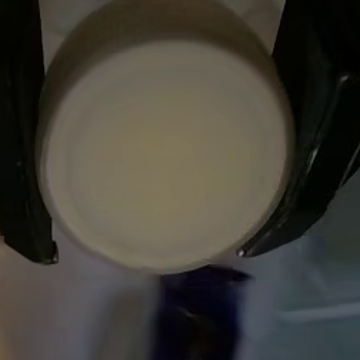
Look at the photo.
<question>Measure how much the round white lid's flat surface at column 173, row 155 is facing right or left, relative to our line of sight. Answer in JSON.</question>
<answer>{"direction": "right", "degrees": 7}</answer>
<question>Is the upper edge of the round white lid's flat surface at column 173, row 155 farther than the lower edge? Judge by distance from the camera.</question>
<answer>no</answer>
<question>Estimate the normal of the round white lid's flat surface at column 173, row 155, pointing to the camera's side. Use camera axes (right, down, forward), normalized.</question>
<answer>x=0.12, y=0.43, z=-0.89</answer>
